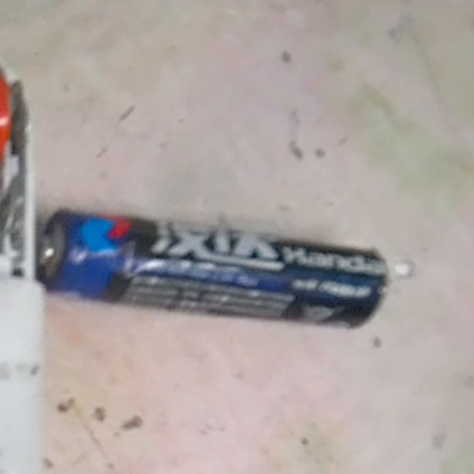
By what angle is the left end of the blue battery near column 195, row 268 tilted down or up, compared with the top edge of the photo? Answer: 8° up
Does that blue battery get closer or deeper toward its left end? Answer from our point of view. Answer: closer
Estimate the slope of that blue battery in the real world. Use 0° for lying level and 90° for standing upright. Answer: 2°
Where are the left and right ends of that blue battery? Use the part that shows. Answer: column 38, row 247 and column 382, row 293
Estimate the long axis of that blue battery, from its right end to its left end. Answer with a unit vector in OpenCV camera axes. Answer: x=-0.83, y=-0.17, z=-0.53
